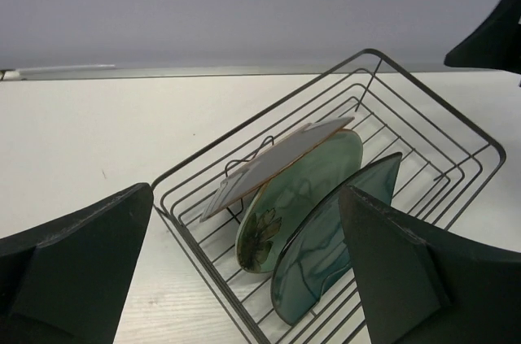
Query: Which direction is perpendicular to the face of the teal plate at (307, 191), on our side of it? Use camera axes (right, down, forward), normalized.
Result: x=0.57, y=0.50, z=-0.65
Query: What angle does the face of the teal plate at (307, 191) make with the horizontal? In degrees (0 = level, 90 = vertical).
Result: 66°
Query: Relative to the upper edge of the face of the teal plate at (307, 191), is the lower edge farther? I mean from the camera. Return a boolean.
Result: true
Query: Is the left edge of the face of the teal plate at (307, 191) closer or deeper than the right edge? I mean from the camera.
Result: closer
